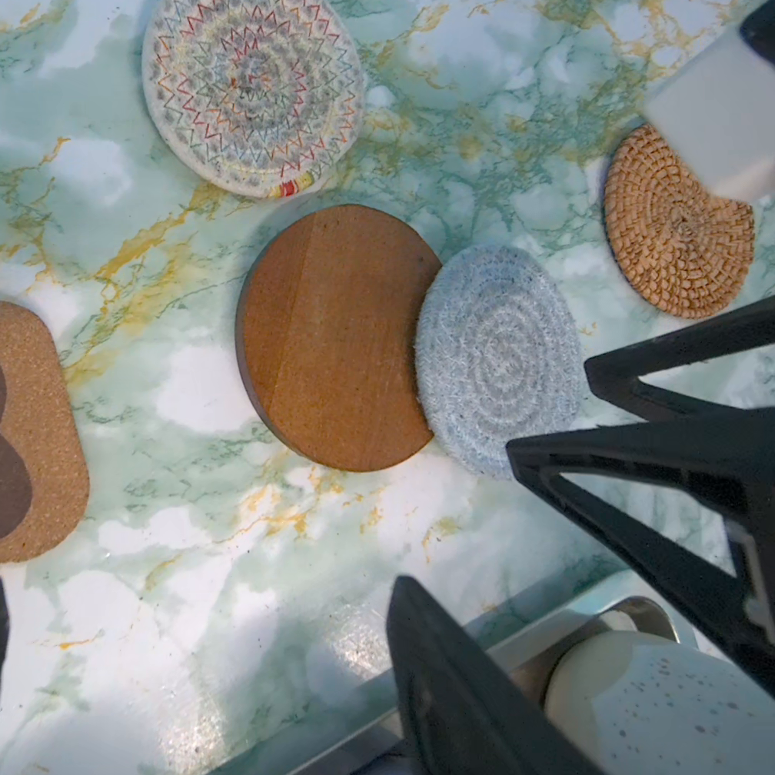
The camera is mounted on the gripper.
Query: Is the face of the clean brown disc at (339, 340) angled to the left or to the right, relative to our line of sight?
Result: right
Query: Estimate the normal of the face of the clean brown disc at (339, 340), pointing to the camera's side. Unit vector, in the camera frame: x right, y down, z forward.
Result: [0.58, 0.00, -0.81]
